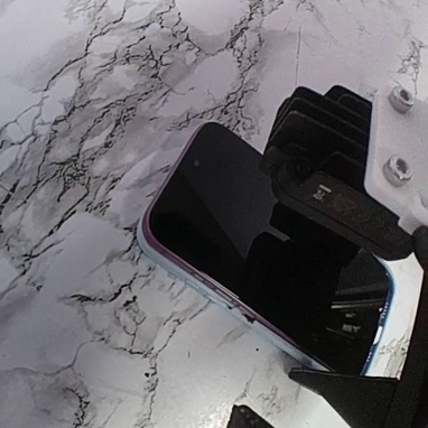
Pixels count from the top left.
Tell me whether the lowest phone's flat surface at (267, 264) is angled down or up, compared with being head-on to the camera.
up

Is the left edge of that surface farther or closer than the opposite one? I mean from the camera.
closer

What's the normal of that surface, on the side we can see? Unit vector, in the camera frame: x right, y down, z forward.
(0.41, -0.28, -0.87)

